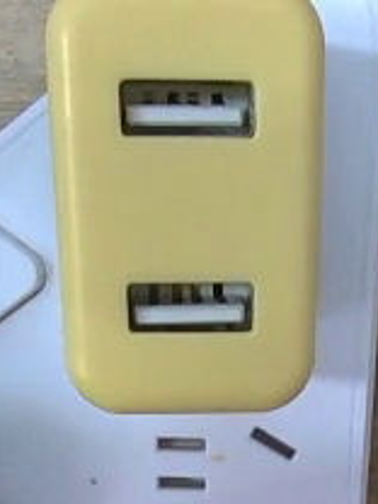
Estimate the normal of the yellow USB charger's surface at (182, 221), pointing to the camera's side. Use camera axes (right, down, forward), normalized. [-0.04, 0.09, -0.99]
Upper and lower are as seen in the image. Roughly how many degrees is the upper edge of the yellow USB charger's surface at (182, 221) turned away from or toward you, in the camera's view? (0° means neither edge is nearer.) toward me by 4 degrees
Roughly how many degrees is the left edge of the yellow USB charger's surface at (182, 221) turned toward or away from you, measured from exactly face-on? away from me by 3 degrees
